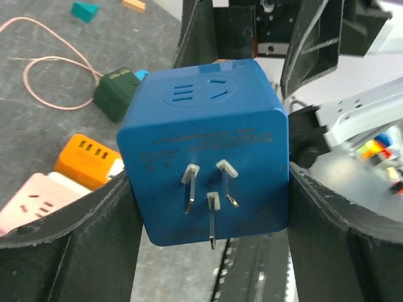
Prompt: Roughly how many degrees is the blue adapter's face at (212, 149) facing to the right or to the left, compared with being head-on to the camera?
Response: 2 degrees right

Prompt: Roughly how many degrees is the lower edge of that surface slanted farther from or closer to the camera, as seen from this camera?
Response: 31 degrees farther

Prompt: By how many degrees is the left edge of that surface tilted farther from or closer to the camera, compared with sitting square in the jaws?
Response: 2 degrees closer

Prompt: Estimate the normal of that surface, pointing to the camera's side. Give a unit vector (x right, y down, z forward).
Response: x=0.00, y=0.51, z=-0.86

